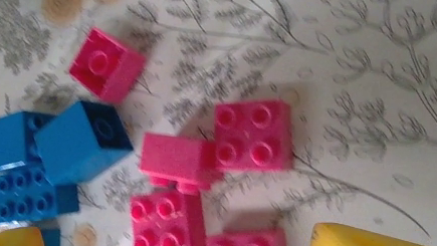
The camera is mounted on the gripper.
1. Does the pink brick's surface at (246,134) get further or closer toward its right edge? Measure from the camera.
Closer
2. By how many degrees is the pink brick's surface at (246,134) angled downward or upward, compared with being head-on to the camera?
Up by 4 degrees
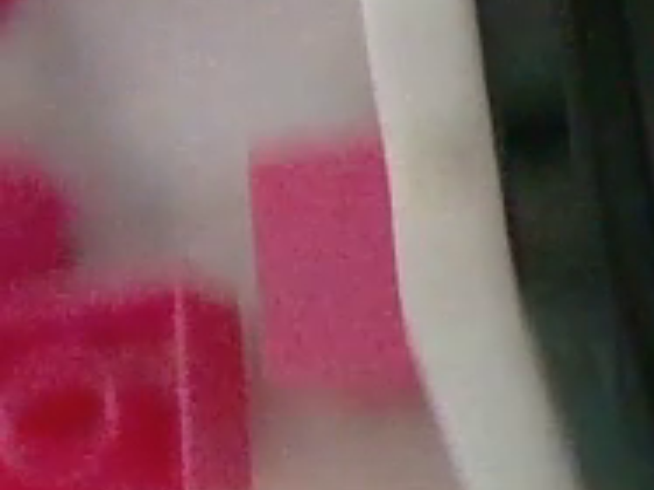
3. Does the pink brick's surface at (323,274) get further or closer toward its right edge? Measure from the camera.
Closer
